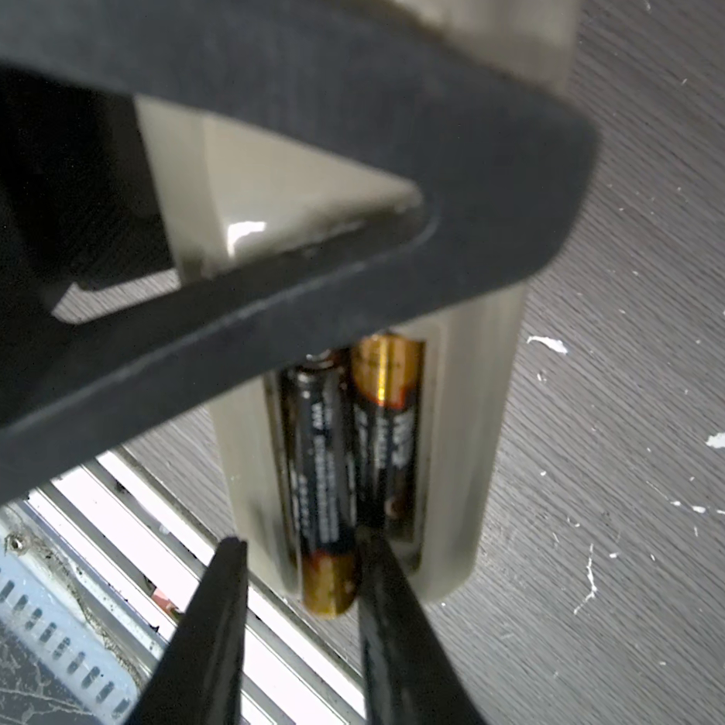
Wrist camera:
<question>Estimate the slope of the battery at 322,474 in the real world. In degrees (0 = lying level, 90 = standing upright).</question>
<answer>11 degrees.</answer>
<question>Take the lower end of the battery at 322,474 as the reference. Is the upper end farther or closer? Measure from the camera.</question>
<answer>Closer.</answer>
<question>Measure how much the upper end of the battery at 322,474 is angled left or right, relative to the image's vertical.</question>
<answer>2 degrees left.</answer>
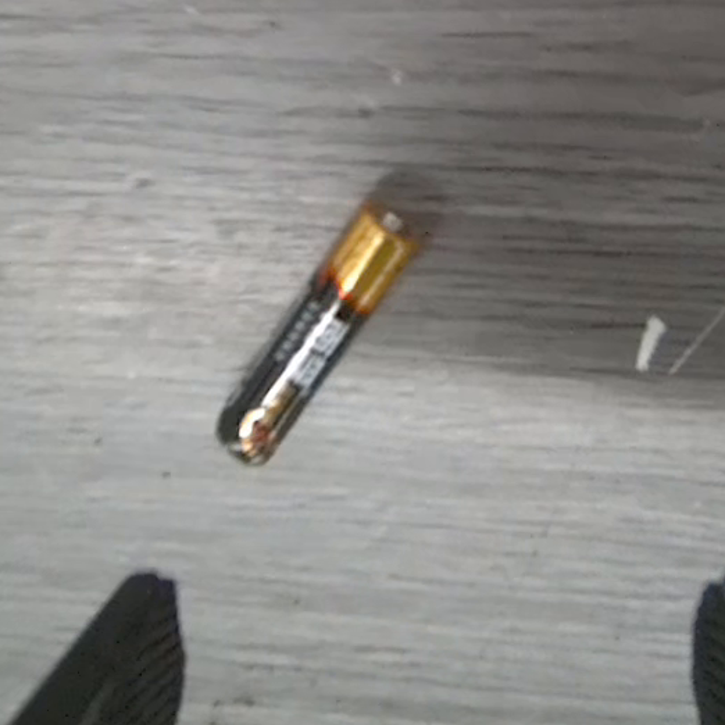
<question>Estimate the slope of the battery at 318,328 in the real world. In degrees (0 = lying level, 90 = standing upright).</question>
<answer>2 degrees.</answer>
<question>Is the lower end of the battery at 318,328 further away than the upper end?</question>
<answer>Yes.</answer>
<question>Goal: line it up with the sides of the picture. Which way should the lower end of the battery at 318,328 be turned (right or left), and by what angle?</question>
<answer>Turn it 35 degrees right.</answer>
